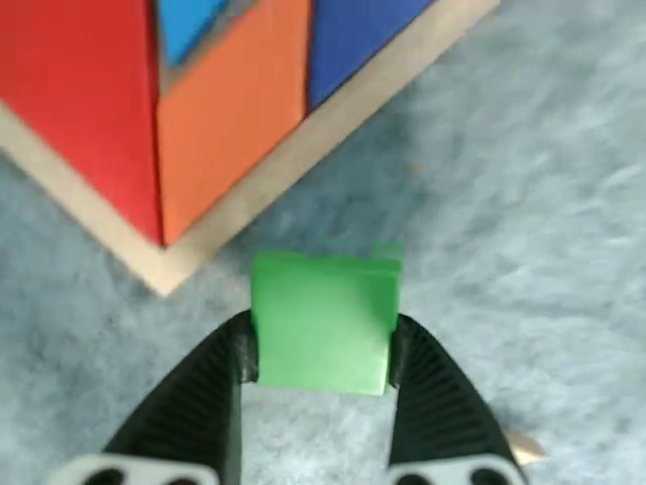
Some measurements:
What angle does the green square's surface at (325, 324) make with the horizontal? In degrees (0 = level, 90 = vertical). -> 9 degrees
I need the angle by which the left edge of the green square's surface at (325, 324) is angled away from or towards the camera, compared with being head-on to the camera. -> Away from the camera by 4 degrees
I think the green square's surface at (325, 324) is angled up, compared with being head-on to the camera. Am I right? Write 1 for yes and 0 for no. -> 0
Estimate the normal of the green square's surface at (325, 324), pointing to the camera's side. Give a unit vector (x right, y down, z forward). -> x=-0.08, y=0.21, z=-0.97
